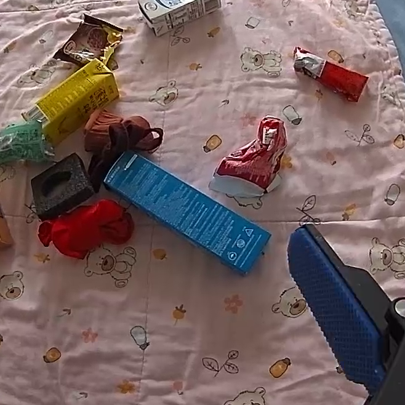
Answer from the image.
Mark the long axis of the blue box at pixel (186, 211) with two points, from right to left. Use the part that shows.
(259, 255) and (113, 165)
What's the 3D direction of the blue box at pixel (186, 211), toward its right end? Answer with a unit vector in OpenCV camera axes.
x=0.84, y=0.51, z=-0.19
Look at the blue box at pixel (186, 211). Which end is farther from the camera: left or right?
Left.
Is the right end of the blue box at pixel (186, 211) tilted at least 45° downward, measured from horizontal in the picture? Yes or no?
No.
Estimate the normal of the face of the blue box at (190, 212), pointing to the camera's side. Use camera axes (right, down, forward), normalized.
x=-0.06, y=-0.26, z=-0.96
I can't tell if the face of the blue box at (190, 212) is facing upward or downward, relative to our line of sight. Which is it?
Up.
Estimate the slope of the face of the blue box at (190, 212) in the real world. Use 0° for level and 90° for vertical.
5°.
